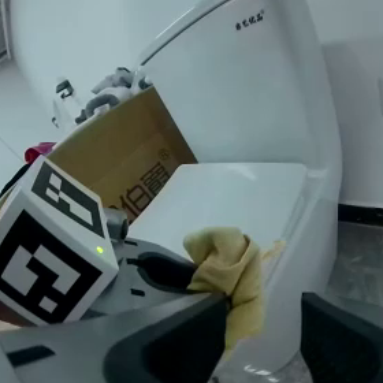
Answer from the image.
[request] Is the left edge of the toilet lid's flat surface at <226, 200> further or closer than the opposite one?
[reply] further
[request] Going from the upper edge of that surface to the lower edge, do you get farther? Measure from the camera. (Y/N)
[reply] N
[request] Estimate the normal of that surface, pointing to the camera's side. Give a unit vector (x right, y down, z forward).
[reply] [-0.60, -0.64, -0.49]
